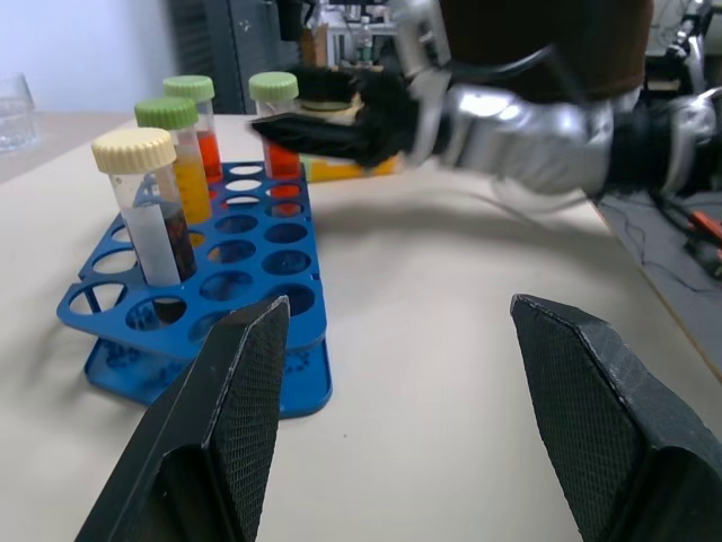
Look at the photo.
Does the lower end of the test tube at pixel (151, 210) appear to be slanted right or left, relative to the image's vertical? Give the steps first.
Ends: lower (176, 284); upper (124, 129)
Result: right
